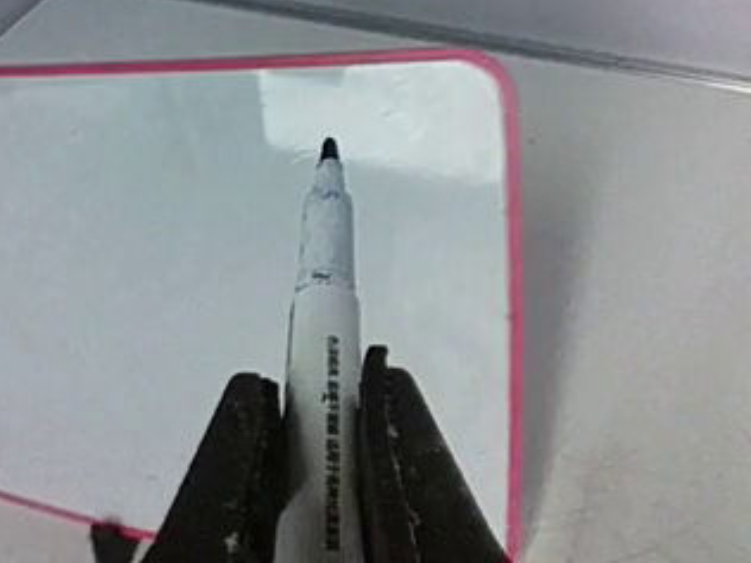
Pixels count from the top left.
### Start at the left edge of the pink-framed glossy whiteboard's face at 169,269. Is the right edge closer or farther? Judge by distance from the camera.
Closer.

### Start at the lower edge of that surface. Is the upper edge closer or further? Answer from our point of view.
Closer.

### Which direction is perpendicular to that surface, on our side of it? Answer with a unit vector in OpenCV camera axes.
x=-0.21, y=0.37, z=-0.91

